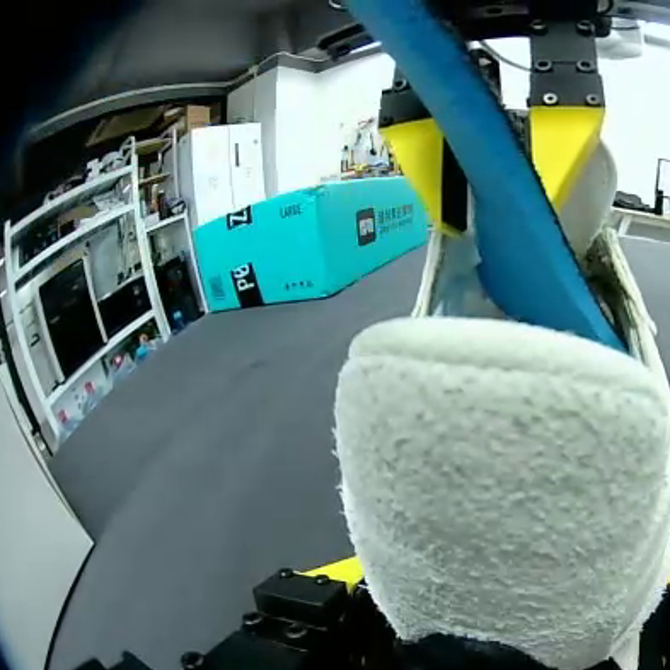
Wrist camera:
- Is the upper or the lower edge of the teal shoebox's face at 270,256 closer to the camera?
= Upper
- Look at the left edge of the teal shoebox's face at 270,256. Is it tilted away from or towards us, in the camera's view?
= Away
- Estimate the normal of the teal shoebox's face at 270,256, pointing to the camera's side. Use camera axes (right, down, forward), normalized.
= (-0.50, 0.43, -0.75)
